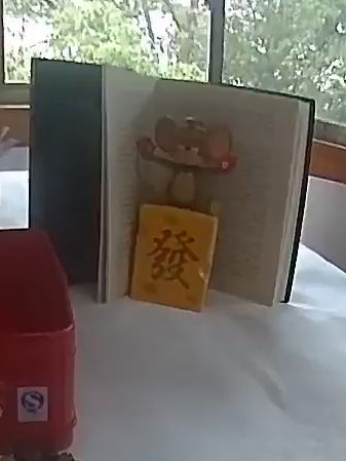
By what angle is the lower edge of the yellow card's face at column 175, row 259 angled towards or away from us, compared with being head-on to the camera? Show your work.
Normal (right, down, forward): (-0.12, 0.06, -0.99)
Result: 6° away from us

